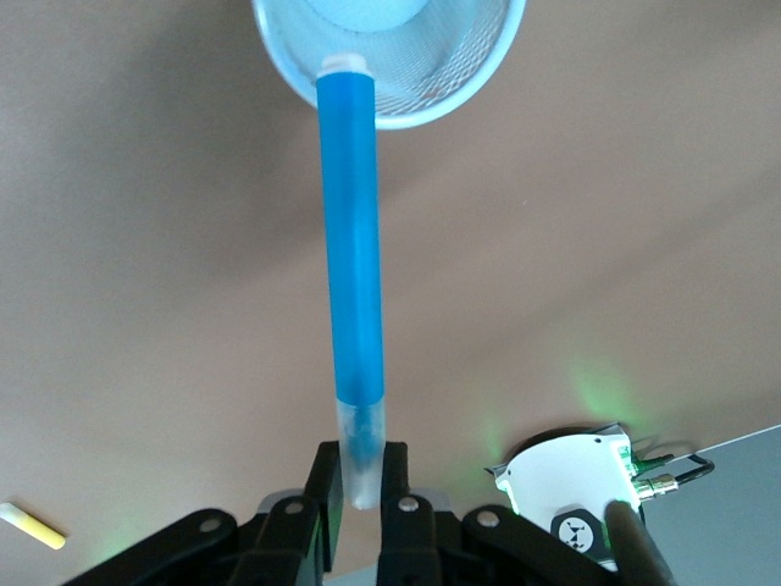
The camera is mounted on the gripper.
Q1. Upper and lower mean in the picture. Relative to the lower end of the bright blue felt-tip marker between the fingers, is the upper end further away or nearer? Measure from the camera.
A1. Nearer

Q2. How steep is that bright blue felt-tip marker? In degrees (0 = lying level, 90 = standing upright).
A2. 27 degrees

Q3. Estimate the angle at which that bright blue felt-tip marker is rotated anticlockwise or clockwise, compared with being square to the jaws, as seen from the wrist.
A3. Anticlockwise by 1 degree

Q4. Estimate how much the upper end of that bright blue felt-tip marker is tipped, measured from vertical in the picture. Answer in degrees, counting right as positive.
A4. -3

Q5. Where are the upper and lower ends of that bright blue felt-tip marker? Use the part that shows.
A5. <345, 54> and <367, 508>

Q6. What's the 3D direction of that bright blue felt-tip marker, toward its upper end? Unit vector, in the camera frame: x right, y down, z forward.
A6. x=-0.02, y=-0.95, z=-0.31

